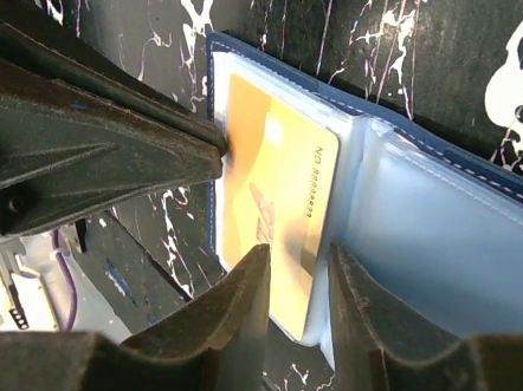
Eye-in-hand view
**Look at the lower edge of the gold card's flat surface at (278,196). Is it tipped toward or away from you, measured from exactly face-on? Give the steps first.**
Normal (right, down, forward): [-0.81, 0.27, -0.52]
Result: Away

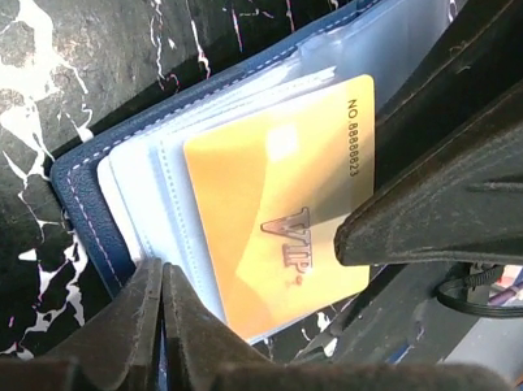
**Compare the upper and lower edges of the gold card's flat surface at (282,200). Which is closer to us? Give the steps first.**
Normal (right, down, forward): [0.42, 0.50, -0.76]
Result: Upper

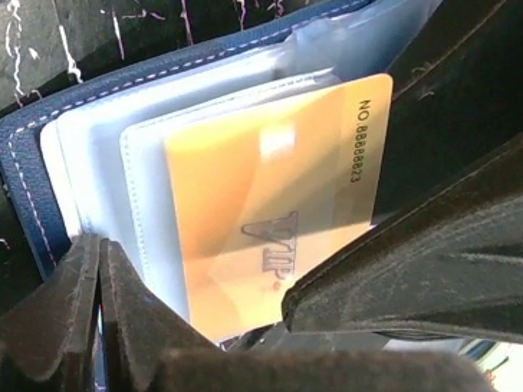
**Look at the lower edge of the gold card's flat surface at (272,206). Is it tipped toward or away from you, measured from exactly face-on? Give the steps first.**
Normal (right, down, forward): [0.34, 0.64, -0.69]
Result: Away

